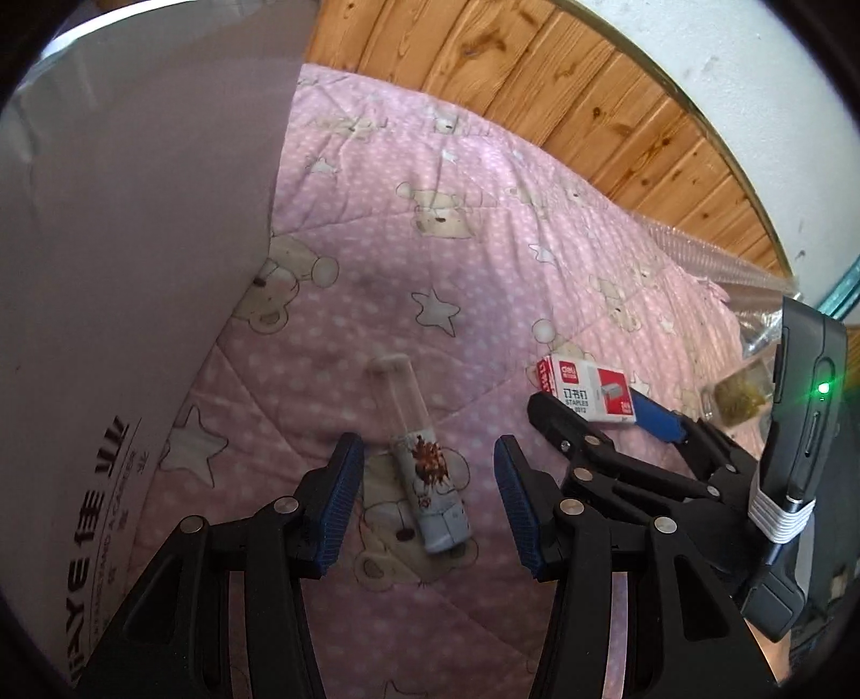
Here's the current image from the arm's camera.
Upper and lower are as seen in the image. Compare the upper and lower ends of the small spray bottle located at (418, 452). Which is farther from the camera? upper
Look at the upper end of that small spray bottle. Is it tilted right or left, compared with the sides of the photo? left
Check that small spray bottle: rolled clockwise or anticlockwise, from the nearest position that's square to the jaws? anticlockwise
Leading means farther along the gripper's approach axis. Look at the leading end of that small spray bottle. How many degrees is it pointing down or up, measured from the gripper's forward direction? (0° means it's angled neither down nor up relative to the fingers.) 44° up
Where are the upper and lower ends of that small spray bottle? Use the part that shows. (385, 355) and (453, 548)
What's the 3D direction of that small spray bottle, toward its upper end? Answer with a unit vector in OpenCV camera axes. x=-0.33, y=-0.81, z=0.49
